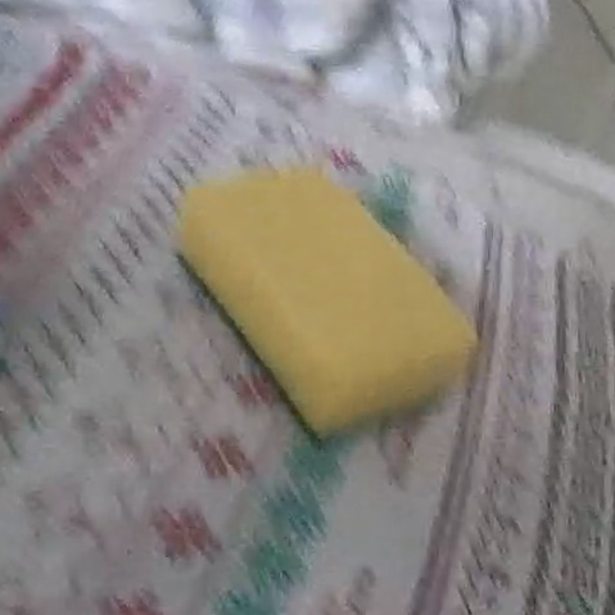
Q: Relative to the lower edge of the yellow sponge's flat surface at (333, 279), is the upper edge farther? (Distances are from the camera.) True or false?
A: True
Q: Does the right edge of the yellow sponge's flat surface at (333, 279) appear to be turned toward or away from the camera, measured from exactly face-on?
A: Away
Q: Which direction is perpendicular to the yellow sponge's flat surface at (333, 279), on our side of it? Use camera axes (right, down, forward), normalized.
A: x=0.23, y=-0.67, z=-0.71
